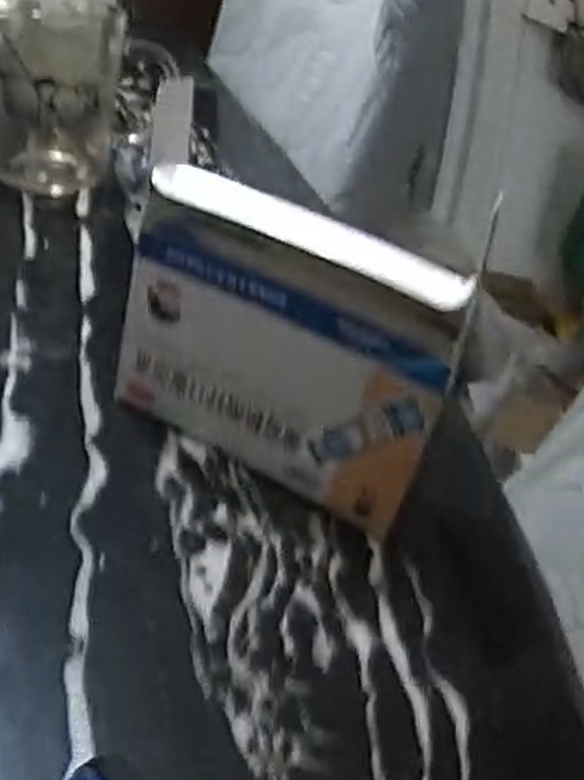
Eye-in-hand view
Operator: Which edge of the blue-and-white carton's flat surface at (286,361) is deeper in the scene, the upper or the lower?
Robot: Lower.
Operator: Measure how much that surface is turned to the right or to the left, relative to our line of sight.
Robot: 22° left.
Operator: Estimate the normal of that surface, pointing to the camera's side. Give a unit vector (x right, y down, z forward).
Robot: [-0.35, 0.37, -0.86]
